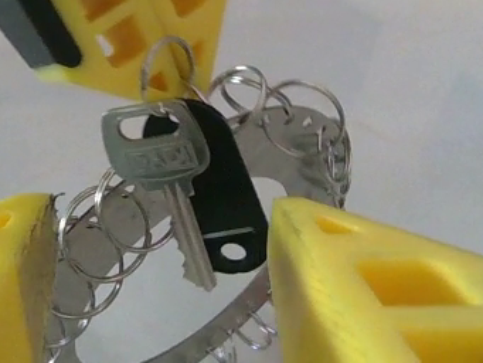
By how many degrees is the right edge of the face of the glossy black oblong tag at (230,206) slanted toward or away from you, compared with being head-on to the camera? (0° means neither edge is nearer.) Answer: Toward by 3°
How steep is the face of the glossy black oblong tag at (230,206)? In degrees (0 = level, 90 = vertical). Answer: 77°
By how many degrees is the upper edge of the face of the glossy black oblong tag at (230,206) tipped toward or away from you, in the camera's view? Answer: Toward by 36°
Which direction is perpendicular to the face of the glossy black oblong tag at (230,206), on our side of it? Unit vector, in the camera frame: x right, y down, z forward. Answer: x=-0.02, y=0.55, z=-0.83
